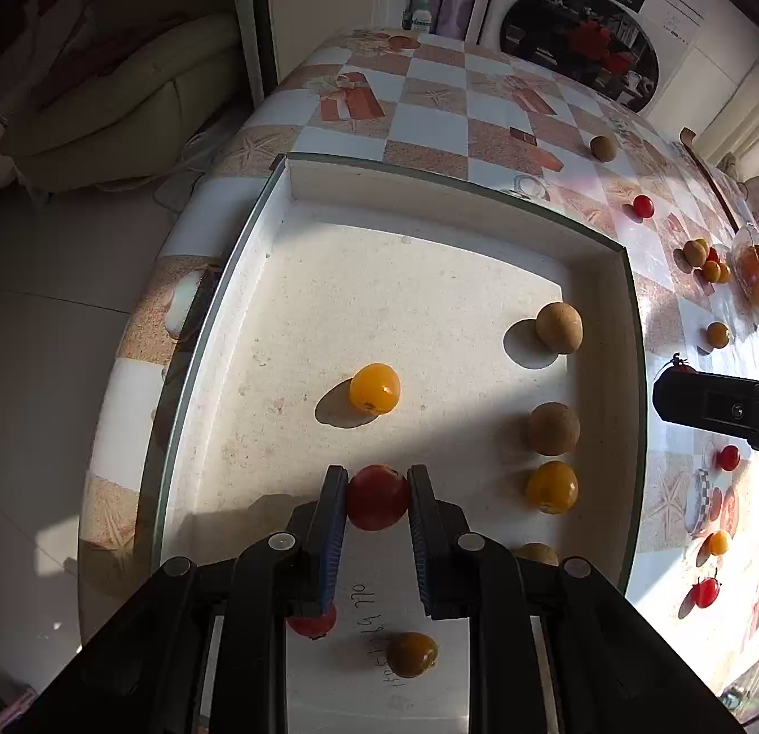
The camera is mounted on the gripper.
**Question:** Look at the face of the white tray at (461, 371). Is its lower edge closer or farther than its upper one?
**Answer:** Closer

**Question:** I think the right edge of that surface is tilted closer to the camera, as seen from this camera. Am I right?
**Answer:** No

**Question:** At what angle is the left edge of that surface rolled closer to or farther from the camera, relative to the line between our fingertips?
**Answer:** 3 degrees closer to the camera

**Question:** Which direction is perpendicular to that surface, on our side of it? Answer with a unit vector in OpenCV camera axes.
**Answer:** x=0.08, y=-0.30, z=-0.95

